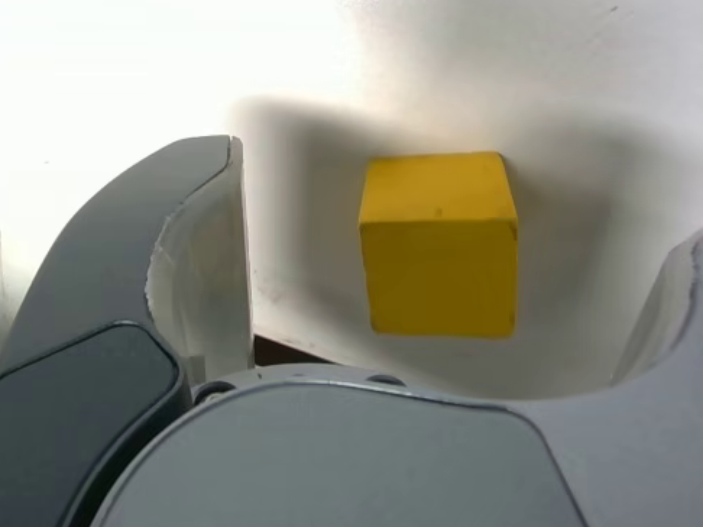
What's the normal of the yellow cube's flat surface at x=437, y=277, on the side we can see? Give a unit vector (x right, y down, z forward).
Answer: (-0.10, 0.57, -0.82)
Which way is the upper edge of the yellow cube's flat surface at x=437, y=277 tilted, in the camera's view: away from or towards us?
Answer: towards
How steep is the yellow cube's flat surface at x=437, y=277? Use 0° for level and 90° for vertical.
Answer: 1 deg
